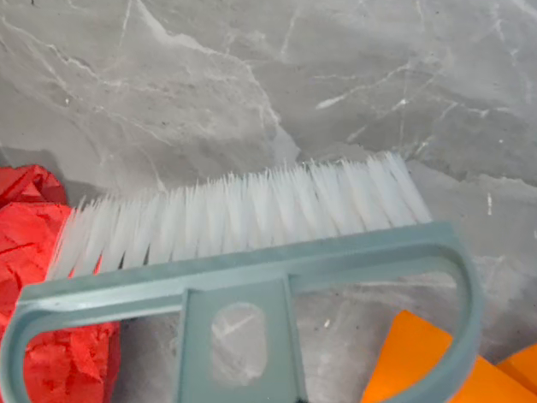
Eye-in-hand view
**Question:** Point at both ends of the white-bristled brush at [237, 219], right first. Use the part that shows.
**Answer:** [427, 194] and [44, 244]

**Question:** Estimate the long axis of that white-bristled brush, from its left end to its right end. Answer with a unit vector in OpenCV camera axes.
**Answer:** [0.99, -0.12, 0.04]

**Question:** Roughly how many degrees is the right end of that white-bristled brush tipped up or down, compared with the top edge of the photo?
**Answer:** Up by 7°

